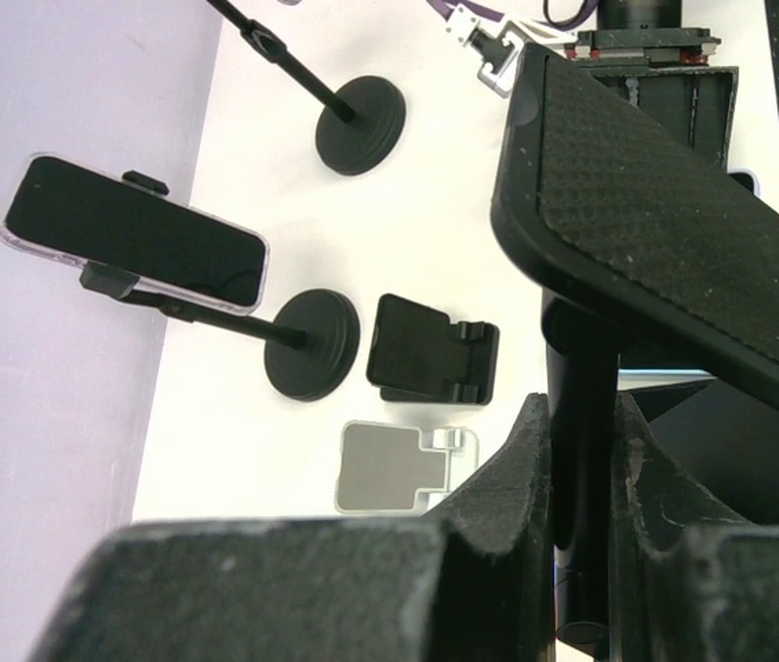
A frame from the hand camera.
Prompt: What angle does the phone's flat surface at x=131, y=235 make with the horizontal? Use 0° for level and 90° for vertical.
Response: 74°

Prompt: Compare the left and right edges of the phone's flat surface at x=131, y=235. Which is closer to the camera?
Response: left

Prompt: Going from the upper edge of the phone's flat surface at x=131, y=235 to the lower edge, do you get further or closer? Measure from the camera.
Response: closer

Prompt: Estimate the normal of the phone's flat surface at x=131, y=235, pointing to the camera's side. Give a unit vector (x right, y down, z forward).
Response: (0.54, -0.38, -0.75)

